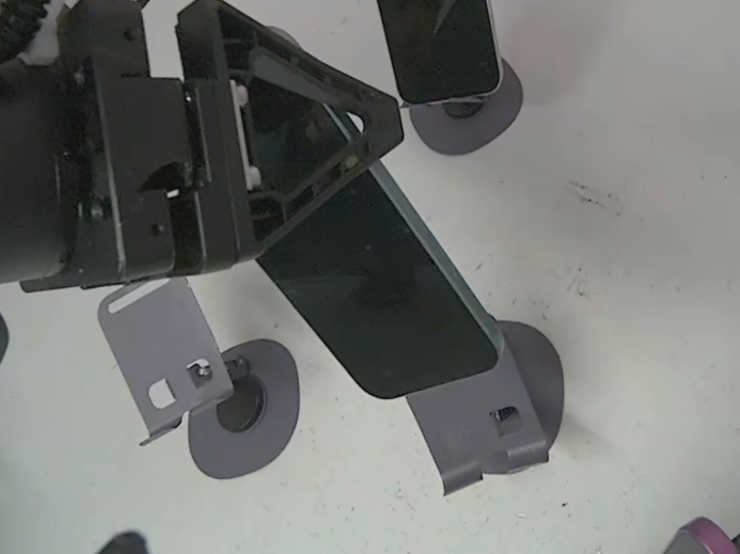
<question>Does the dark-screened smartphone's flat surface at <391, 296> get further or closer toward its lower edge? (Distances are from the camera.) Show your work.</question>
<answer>Normal (right, down, forward): (-0.21, 0.66, -0.72)
Result: Further</answer>
